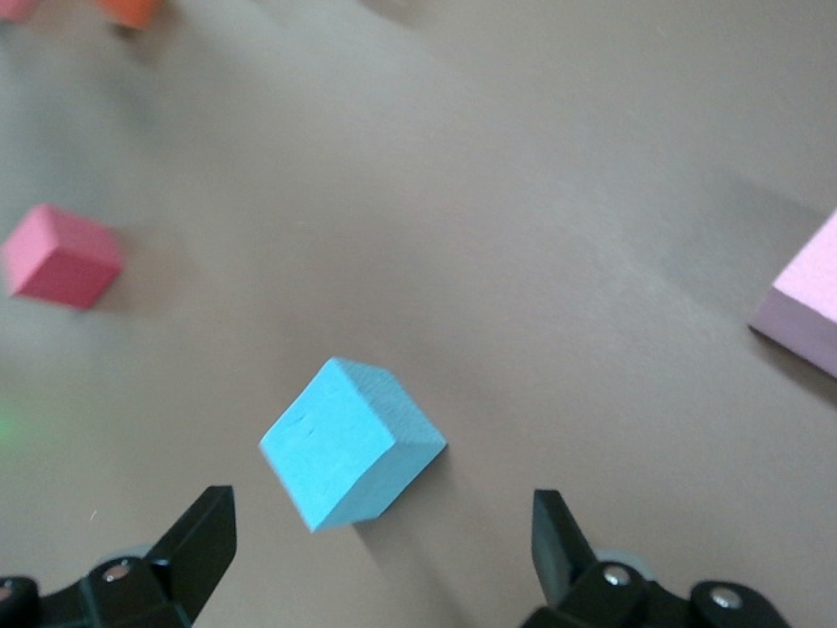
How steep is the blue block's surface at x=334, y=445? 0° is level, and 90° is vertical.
1°.

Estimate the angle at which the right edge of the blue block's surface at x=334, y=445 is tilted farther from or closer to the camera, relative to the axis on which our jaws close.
Closer by 26°.

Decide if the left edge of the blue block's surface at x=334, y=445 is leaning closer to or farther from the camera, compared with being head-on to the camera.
Farther.

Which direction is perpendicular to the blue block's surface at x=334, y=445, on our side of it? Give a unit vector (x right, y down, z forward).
(-0.45, -0.24, -0.86)

